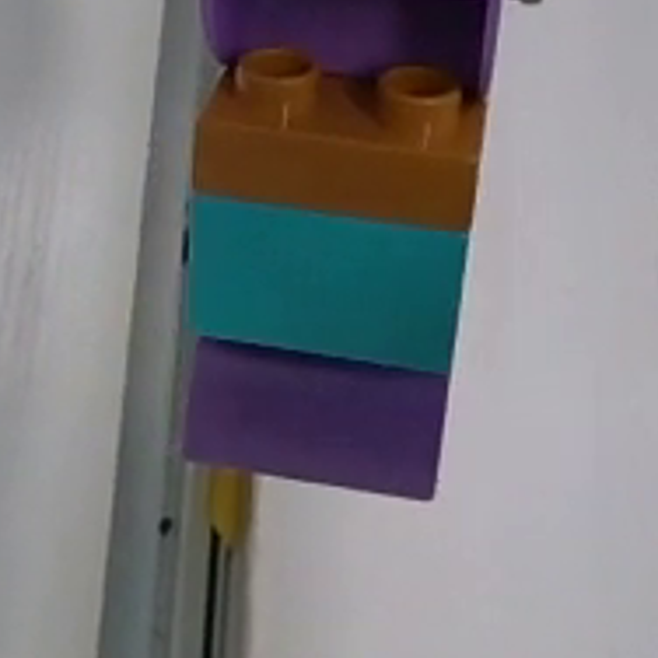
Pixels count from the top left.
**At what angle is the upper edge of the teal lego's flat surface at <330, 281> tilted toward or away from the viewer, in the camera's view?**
30° toward the viewer.

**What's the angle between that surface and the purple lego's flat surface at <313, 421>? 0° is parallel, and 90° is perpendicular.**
0°.

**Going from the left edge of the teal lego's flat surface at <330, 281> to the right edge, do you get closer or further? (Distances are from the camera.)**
Closer.

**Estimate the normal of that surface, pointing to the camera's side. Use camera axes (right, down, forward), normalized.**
x=-0.13, y=0.53, z=-0.84

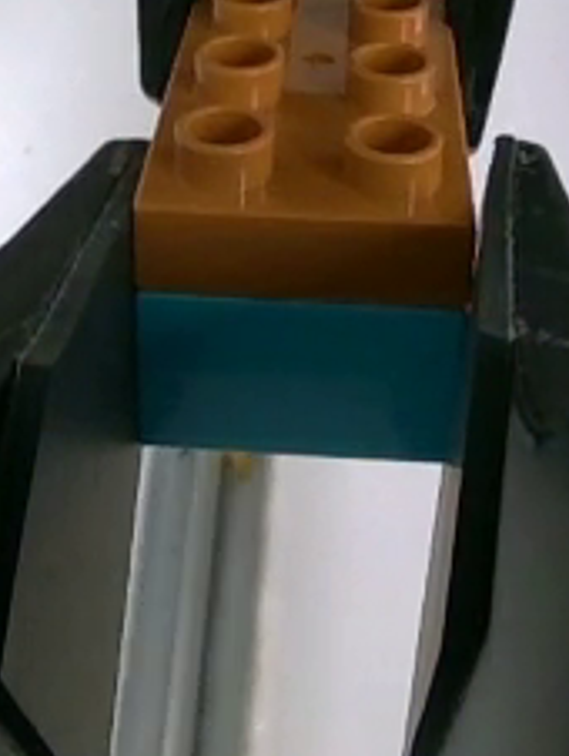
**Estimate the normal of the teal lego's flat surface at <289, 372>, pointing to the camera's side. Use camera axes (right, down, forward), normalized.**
x=-0.04, y=0.62, z=-0.78

